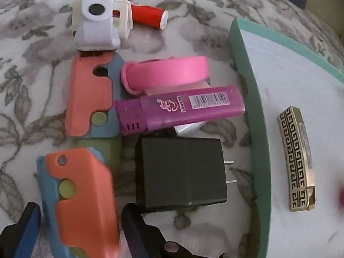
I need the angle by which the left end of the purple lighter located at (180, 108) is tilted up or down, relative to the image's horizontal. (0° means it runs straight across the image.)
10° down
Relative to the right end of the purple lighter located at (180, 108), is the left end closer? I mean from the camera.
yes
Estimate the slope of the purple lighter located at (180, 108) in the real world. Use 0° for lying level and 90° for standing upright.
0°
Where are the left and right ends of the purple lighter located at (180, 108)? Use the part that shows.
(117, 121) and (243, 98)
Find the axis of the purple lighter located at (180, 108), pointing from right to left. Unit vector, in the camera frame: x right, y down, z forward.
[-0.93, 0.19, -0.31]
